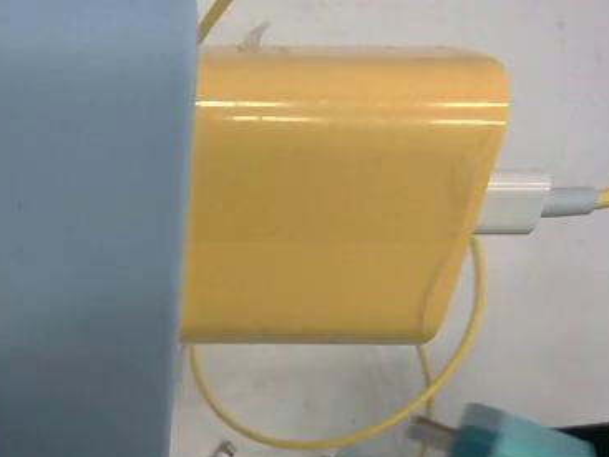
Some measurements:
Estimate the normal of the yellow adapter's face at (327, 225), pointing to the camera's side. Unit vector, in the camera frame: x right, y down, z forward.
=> x=0.23, y=0.30, z=-0.93
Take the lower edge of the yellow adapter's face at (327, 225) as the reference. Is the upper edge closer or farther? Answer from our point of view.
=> closer
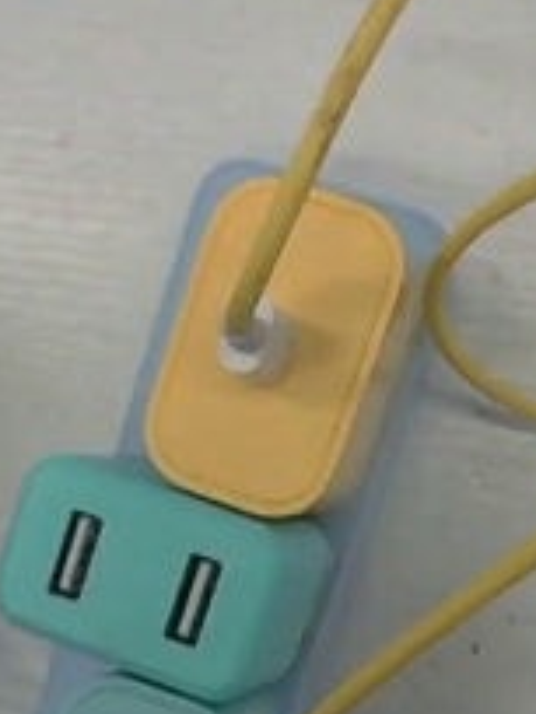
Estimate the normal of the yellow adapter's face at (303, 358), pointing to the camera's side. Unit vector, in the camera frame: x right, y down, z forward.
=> x=-0.20, y=-0.12, z=-0.97
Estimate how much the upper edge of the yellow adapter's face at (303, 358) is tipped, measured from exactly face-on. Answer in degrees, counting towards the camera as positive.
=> -7
